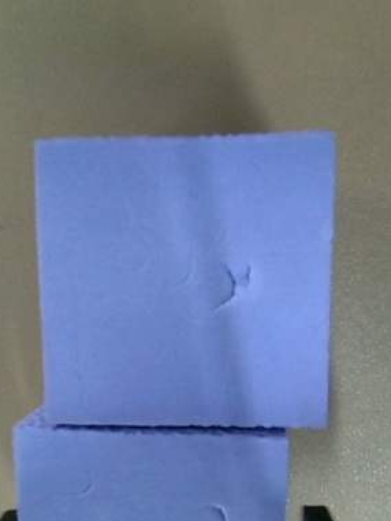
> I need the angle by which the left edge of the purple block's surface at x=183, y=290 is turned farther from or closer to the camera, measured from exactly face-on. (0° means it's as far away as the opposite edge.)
6° farther
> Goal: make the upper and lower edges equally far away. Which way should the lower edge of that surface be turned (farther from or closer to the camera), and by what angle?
Turn it 4° closer to the camera
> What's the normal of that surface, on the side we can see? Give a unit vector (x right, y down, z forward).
[-0.08, 0.01, -1.00]
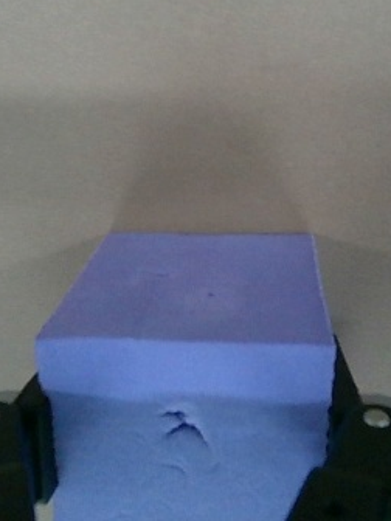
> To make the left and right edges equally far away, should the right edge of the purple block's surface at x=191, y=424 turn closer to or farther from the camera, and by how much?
Turn it 7° farther from the camera
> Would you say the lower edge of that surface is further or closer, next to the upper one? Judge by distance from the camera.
Further
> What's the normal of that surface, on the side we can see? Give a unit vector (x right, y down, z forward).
[-0.10, 0.40, -0.91]
